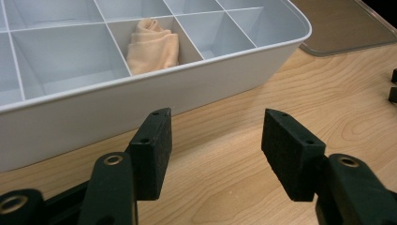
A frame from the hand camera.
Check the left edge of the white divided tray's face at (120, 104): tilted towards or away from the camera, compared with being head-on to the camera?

Towards the camera.

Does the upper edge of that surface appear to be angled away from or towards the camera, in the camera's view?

Towards the camera.

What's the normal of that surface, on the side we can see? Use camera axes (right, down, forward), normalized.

(0.45, 0.84, -0.29)

